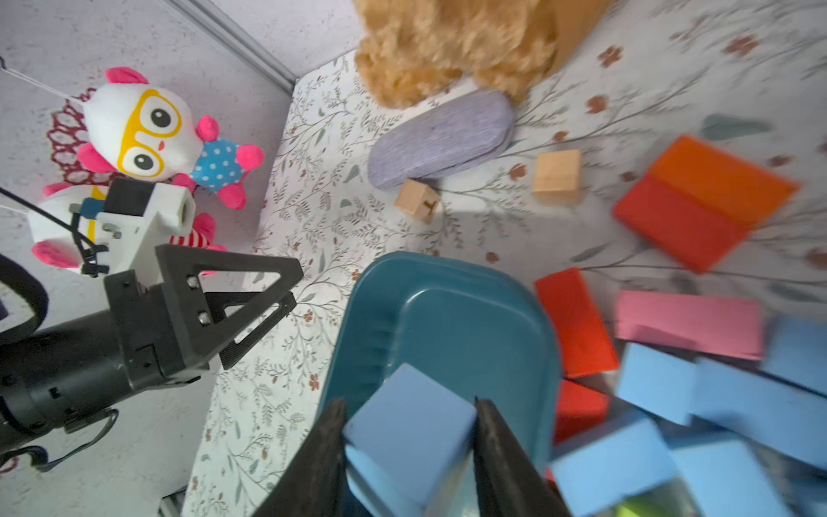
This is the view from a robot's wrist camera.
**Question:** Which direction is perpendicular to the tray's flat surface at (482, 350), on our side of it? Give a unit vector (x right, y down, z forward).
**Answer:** (-0.55, -0.23, -0.80)

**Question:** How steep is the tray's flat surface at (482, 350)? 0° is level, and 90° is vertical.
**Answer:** 0 degrees

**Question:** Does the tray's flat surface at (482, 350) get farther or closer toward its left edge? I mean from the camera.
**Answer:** farther

